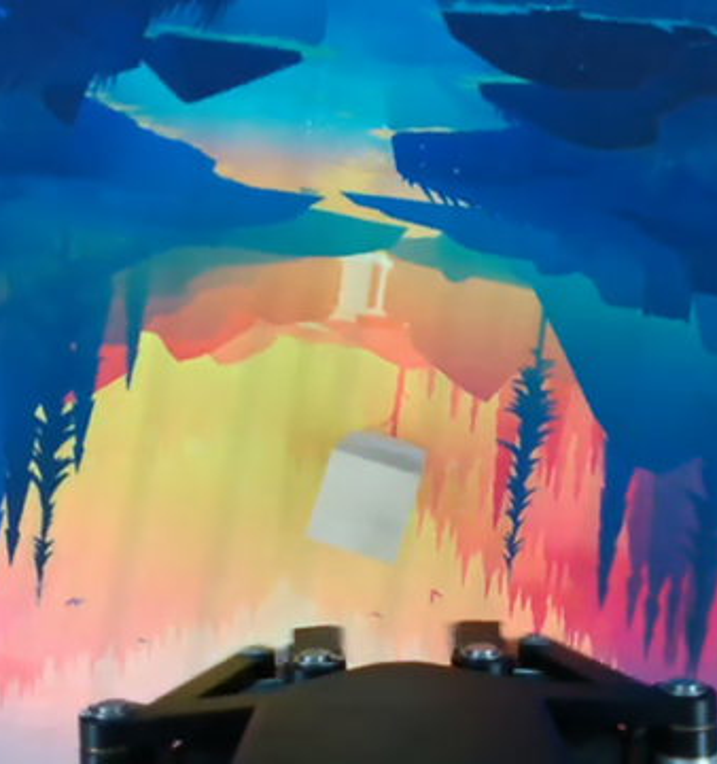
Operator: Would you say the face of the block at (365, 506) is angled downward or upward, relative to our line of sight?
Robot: Down
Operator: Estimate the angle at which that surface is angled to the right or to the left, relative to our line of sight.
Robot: Left by 4 deg
